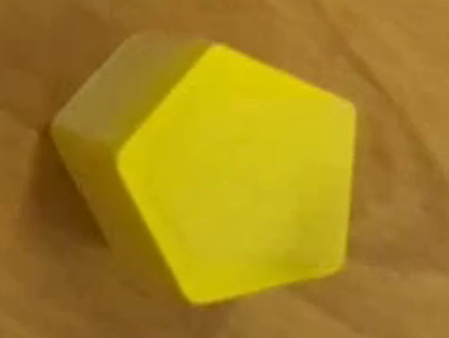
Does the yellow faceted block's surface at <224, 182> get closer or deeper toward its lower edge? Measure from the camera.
Deeper
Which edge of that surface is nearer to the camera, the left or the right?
Left
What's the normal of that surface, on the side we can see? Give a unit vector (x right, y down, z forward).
x=0.36, y=0.19, z=-0.91
